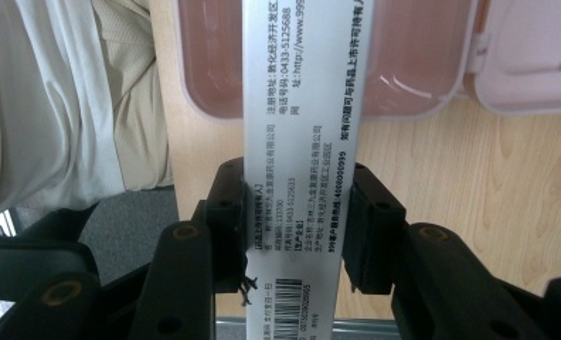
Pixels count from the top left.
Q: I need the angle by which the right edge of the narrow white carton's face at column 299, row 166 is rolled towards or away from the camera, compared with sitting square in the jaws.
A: 2 deg towards
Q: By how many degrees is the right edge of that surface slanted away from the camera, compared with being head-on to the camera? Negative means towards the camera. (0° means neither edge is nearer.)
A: 6
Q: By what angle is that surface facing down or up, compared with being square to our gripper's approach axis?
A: 3 deg down
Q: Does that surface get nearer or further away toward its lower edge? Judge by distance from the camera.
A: further away
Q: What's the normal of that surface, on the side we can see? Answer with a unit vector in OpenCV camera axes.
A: x=0.04, y=0.35, z=-0.94
